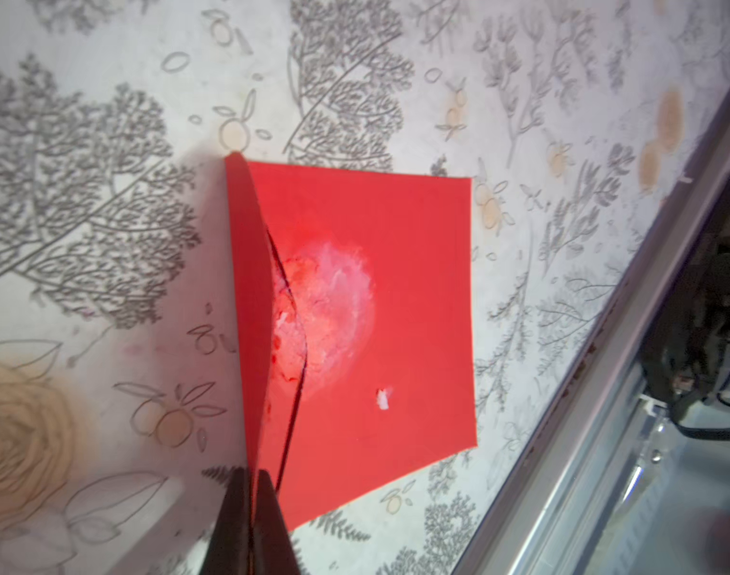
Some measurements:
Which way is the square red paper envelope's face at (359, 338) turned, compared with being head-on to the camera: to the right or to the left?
Right
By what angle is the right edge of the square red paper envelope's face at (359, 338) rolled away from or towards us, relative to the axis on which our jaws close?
Away by 25 degrees
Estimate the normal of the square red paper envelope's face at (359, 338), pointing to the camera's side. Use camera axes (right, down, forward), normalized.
(0.69, 0.06, -0.72)
